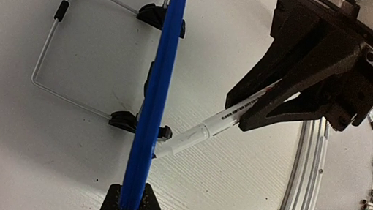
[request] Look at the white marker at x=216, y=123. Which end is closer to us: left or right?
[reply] left
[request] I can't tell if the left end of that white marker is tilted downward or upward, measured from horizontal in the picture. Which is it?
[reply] down
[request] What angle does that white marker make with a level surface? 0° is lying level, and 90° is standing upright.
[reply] 22 deg
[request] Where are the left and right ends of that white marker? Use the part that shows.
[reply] x=155, y=157 and x=275, y=85
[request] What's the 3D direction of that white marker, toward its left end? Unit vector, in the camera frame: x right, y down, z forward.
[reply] [-0.85, 0.45, -0.28]
